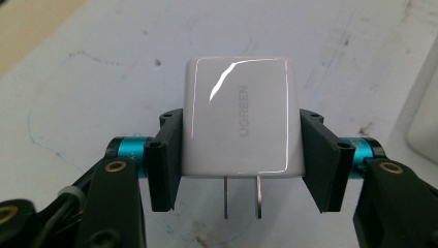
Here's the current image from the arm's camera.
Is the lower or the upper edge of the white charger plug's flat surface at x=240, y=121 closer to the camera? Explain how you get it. Normal (right, down, forward): x=-0.05, y=-0.21, z=-0.98
Result: lower
